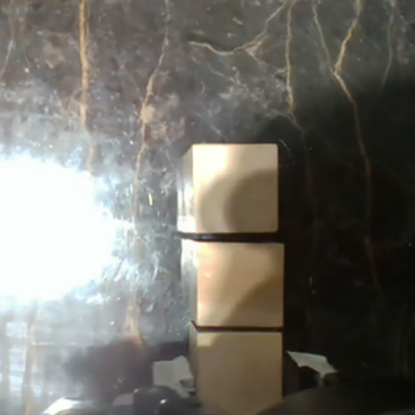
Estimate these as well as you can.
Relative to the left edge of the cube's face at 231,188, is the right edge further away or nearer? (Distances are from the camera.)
Further away
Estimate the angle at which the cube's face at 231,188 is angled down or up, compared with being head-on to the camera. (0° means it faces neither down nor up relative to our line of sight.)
4 deg up
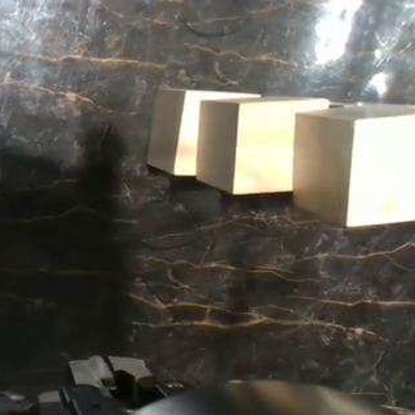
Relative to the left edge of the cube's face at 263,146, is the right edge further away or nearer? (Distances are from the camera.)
Further away
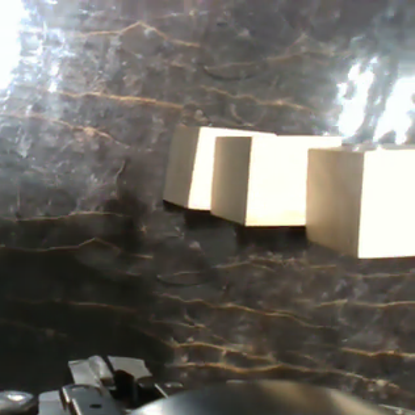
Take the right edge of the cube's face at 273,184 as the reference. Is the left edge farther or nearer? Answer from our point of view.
Nearer
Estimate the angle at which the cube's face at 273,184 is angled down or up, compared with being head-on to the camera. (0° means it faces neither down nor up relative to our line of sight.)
5 deg down
